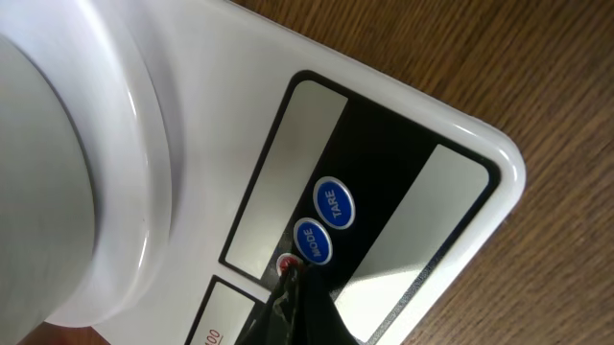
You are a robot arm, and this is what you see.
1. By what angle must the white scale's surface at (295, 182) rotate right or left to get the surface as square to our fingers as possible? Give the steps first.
Normal (right, down, forward): [-0.31, 0.26, -0.92]
Fingers: [0.00, -0.44, 0.90]
Result: turn it 18 degrees right
